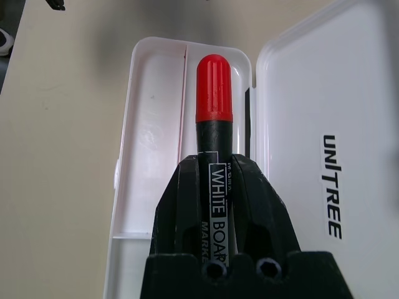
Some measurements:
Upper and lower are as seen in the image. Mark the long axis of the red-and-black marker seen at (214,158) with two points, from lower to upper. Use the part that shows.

(215,265) and (213,54)

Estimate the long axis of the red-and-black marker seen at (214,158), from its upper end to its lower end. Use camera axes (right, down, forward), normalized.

x=0.00, y=0.99, z=-0.17

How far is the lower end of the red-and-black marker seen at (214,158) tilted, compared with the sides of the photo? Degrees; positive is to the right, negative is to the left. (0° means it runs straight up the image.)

1

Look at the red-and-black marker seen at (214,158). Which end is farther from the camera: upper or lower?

The upper end

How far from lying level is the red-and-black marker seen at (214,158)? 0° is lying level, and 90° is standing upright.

3°

